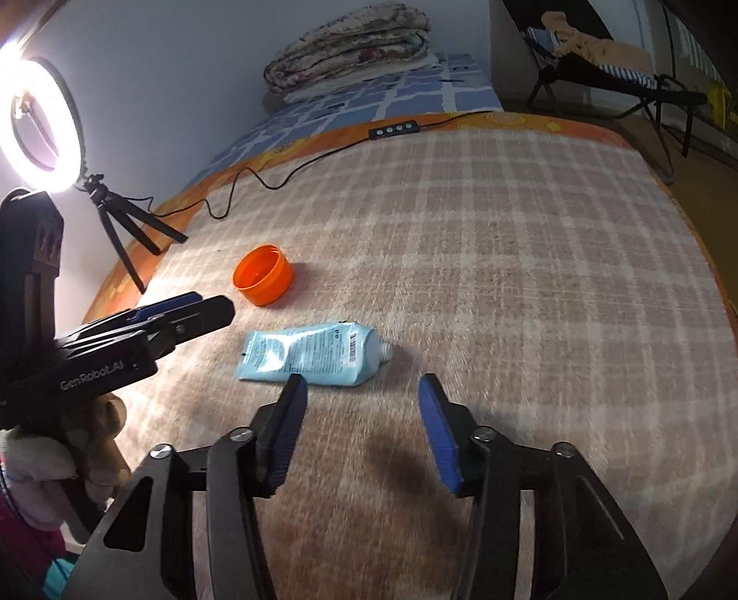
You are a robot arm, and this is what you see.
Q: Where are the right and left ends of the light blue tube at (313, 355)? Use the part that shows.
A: (392, 351) and (235, 357)
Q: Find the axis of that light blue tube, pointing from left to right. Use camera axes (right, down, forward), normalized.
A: [0.91, -0.13, -0.38]
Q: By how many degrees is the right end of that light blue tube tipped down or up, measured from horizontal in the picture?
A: Up by 2 degrees
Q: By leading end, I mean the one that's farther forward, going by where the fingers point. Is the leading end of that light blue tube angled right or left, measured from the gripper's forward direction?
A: Left
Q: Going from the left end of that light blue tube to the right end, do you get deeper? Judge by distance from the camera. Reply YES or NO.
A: NO
